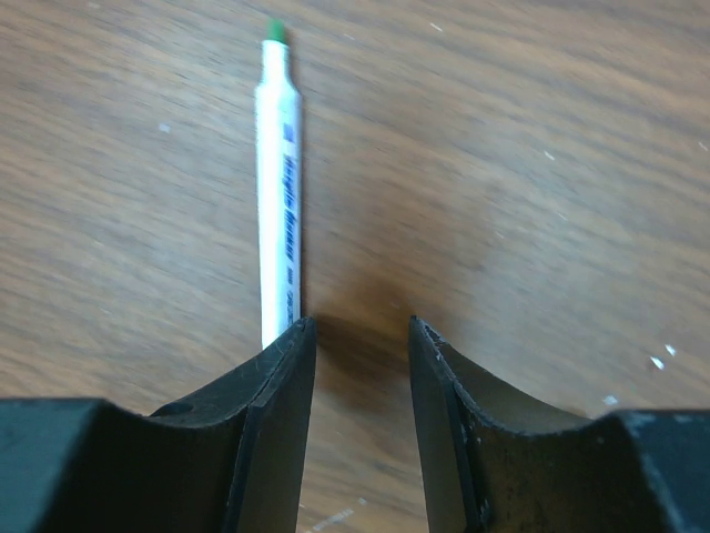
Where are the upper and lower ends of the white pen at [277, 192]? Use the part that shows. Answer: [278, 20] and [277, 346]
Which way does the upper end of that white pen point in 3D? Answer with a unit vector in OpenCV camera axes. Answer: x=0.03, y=-0.98, z=-0.17
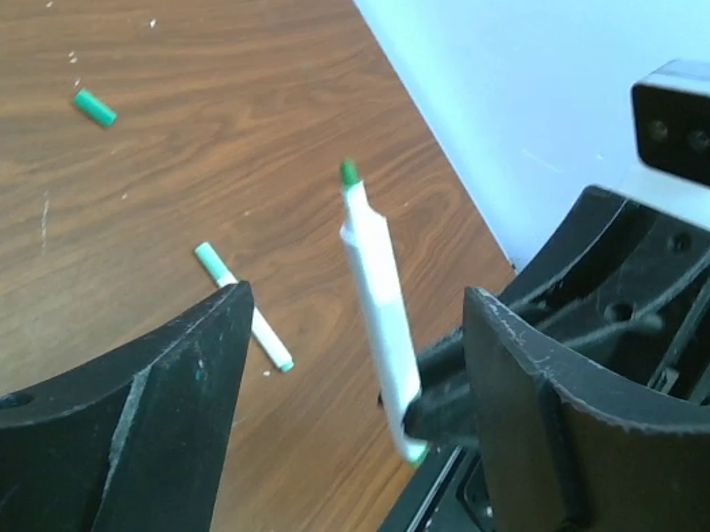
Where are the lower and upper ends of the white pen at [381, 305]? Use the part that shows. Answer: [417, 463] and [349, 160]
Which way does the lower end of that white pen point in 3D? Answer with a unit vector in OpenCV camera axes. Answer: x=0.21, y=0.85, z=0.49
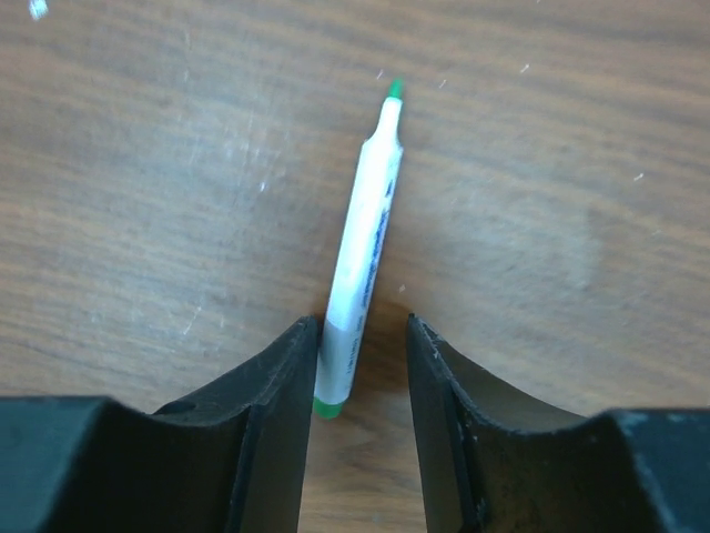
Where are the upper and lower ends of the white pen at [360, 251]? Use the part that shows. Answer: [396, 79] and [325, 417]
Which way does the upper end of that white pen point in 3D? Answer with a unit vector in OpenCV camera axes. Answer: x=0.20, y=-0.97, z=-0.15
